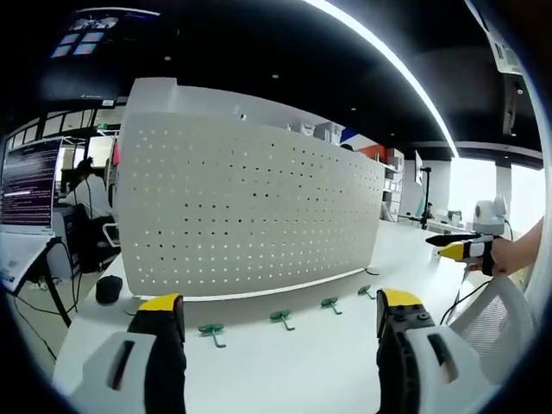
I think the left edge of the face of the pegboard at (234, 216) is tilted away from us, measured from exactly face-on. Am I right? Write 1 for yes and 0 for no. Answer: 0
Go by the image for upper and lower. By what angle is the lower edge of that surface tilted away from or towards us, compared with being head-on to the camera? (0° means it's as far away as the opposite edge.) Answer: 11 degrees away.
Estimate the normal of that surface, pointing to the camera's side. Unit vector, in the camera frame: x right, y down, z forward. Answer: (0.43, 0.14, -0.89)
